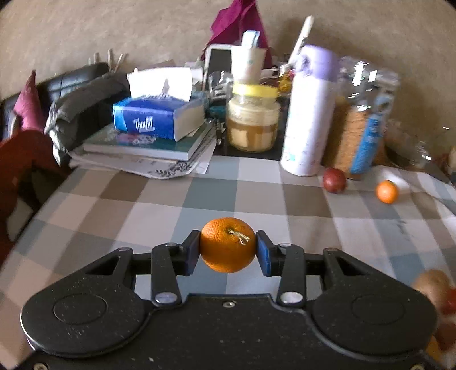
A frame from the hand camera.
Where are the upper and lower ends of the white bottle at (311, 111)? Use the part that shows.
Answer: (318, 46) and (299, 175)
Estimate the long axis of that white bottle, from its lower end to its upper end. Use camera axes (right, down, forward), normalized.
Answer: x=0.00, y=-0.81, z=-0.59
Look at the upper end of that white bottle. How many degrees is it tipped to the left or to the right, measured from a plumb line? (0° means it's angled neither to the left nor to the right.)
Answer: 3° to the left
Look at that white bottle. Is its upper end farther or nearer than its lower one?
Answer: Nearer
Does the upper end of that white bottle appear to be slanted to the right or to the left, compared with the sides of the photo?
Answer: To the right
